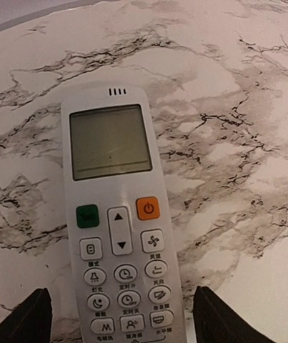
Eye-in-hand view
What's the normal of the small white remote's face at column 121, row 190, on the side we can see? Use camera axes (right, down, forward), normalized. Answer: (0.08, -0.31, -0.95)
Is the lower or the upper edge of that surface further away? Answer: the upper edge
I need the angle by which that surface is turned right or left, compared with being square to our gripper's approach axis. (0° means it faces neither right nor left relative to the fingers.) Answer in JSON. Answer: {"direction": "none", "degrees": 0}
